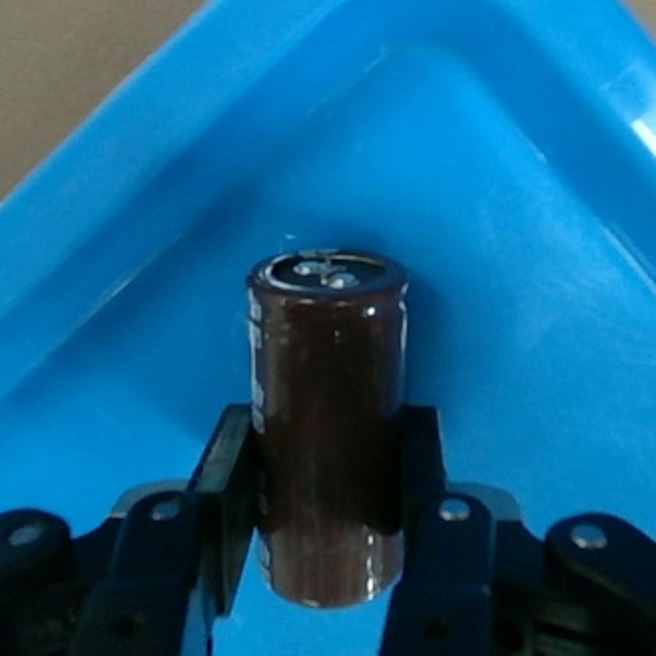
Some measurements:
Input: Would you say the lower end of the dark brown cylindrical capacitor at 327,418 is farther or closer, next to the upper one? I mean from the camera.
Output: Farther
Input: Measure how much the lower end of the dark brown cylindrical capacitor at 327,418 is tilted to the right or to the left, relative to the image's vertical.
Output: Right by 1 degree
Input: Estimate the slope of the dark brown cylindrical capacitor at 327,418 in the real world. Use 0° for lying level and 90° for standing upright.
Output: 1 degree
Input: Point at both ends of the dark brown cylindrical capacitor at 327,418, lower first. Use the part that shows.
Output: 330,606 and 325,251
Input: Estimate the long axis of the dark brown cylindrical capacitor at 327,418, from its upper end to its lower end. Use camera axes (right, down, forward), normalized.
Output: (0.02, 0.94, 0.34)
